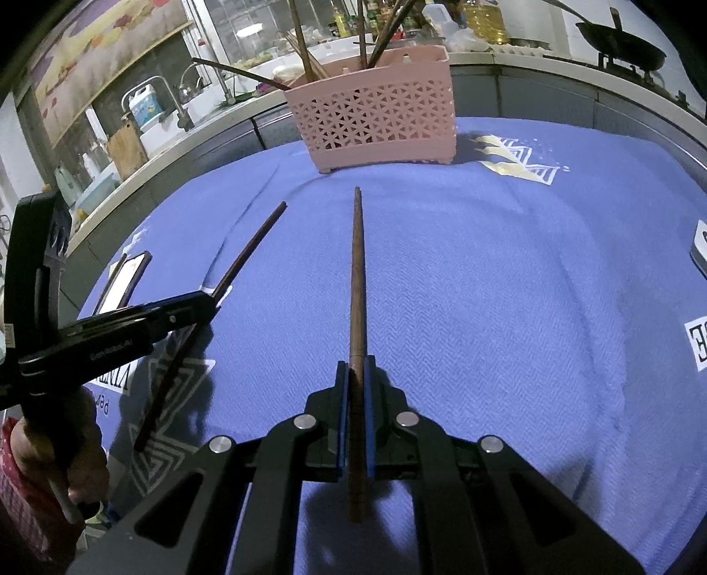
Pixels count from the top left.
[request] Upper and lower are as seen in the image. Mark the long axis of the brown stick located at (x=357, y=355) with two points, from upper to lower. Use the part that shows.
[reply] (x=358, y=186) and (x=356, y=522)
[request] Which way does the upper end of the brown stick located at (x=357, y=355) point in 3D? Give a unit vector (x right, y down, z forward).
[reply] [0.01, -0.77, 0.64]
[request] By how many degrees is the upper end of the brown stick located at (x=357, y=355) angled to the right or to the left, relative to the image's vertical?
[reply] 0°.
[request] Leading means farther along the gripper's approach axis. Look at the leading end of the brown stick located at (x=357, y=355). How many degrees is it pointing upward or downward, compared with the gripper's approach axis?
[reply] Upward by 39°.
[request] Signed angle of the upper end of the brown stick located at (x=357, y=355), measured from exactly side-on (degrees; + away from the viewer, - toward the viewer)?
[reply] 39
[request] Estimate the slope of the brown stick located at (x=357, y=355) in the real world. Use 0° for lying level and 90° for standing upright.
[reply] 0°.
